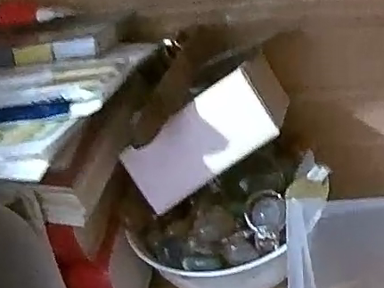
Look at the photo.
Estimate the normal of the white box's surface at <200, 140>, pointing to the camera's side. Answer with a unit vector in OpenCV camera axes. [-0.20, 0.30, -0.93]
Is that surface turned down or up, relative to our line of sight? down
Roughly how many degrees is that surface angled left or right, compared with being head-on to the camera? left by 11 degrees
